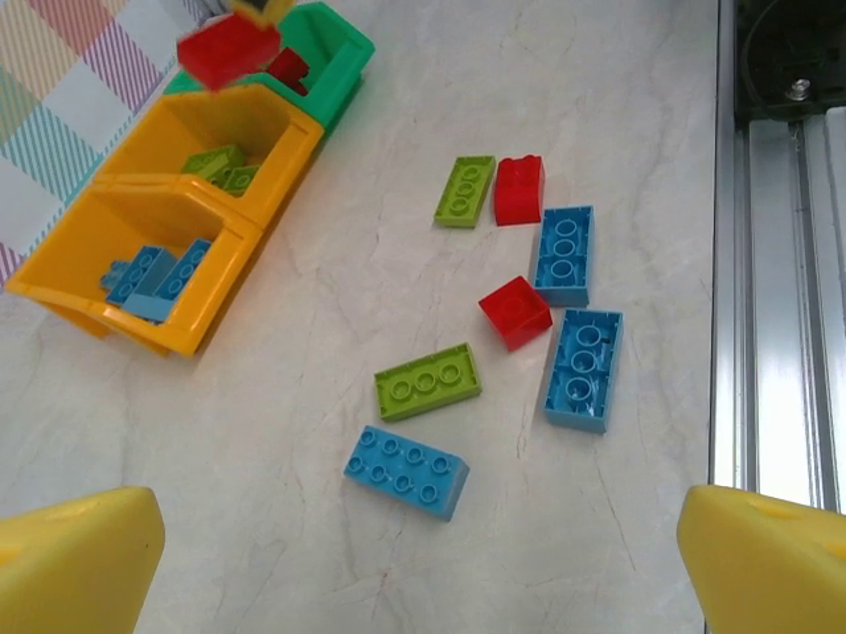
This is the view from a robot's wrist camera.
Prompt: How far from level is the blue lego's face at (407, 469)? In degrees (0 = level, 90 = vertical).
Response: 0 degrees.

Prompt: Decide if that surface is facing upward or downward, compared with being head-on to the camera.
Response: Upward.

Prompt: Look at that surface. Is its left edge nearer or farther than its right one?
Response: Farther.

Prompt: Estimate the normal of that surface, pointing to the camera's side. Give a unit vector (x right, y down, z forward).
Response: [-0.33, -0.52, -0.79]

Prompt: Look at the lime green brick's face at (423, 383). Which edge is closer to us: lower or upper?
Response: The lower edge.

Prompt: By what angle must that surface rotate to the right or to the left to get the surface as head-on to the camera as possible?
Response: Turn it to the right by 21 degrees.

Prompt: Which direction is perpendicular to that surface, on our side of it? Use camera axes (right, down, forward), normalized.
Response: [-0.33, -0.52, -0.79]

